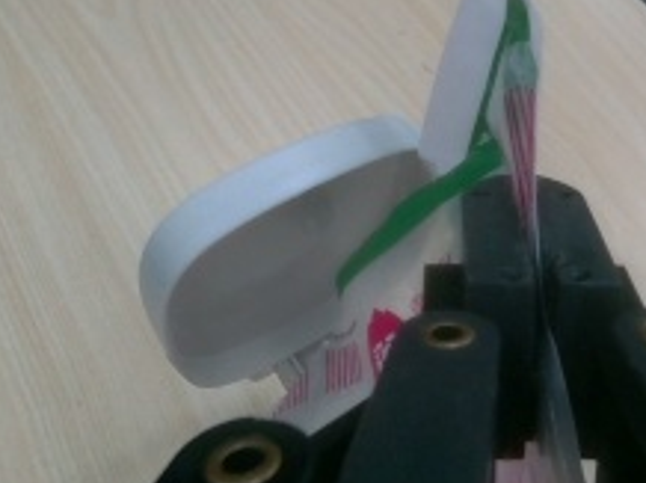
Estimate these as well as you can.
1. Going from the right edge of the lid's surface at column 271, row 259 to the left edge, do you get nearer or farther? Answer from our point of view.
nearer
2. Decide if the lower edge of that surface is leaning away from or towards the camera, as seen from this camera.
away from the camera
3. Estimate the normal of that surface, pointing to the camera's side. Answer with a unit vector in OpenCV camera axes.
x=0.55, y=0.73, z=-0.40
